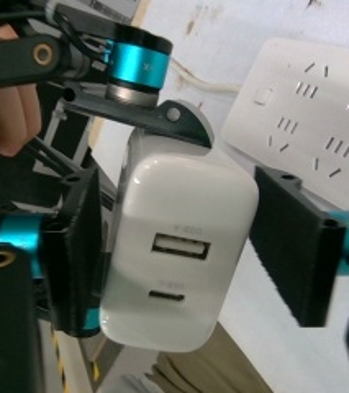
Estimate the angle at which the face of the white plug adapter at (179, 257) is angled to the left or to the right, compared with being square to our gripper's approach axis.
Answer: to the left by 4°
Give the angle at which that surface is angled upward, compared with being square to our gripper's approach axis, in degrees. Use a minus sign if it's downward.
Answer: -3
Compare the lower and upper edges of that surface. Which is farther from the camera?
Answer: the lower edge
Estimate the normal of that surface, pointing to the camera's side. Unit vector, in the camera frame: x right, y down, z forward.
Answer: (0.03, 0.35, -0.94)
